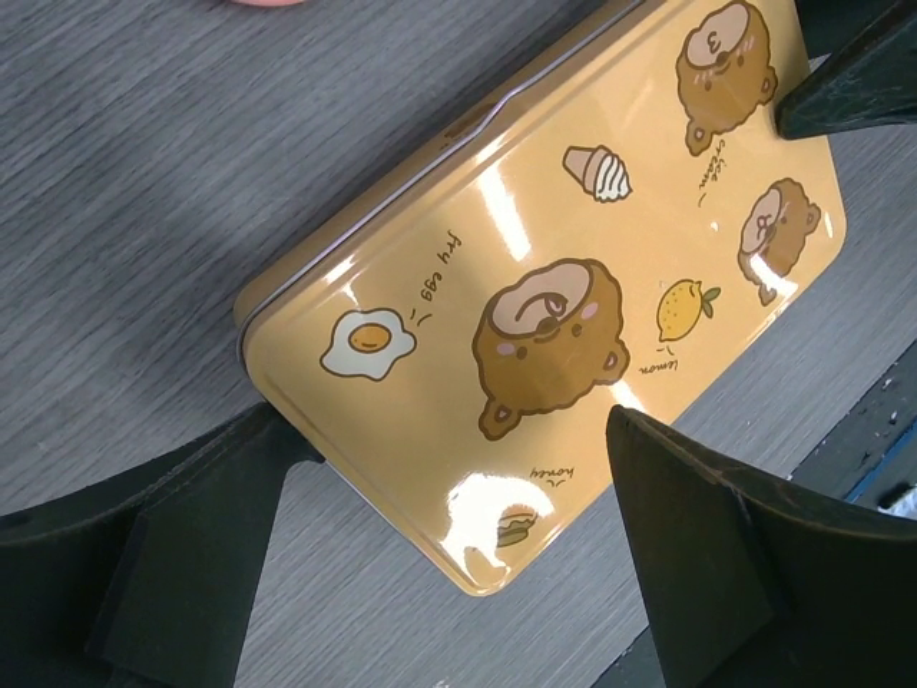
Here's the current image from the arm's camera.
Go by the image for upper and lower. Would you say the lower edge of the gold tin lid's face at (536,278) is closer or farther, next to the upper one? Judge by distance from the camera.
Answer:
Farther.
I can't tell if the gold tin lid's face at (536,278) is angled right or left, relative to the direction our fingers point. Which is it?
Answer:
Right.
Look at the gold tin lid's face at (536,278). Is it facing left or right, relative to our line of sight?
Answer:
Right.
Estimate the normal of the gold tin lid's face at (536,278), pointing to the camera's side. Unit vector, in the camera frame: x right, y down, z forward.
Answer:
[0.40, 0.26, -0.88]
